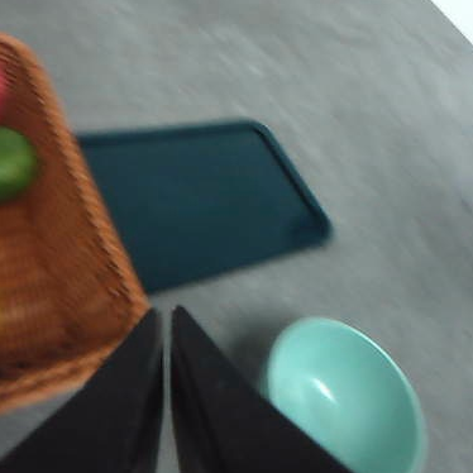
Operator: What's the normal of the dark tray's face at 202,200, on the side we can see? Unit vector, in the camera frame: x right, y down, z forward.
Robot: x=0.46, y=-0.54, z=-0.70
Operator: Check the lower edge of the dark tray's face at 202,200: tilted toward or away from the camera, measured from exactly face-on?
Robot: Toward the camera.
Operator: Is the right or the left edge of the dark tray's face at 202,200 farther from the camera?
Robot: The right edge.
